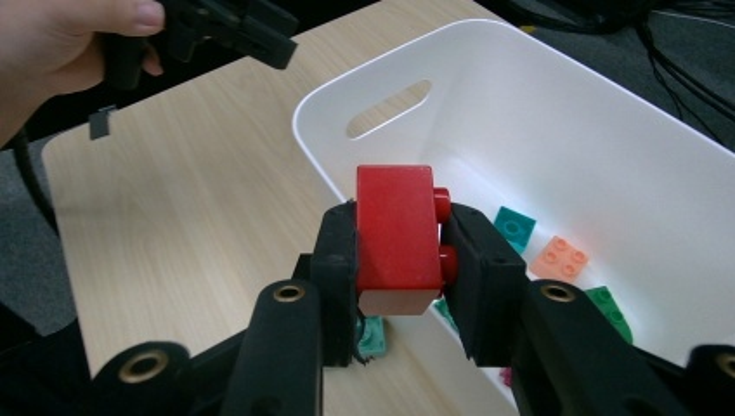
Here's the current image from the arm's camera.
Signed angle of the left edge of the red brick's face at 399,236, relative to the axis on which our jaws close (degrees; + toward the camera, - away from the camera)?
0

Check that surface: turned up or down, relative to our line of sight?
up

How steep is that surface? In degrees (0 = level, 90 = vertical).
7°

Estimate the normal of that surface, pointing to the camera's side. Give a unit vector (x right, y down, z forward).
(0.01, -0.45, -0.89)

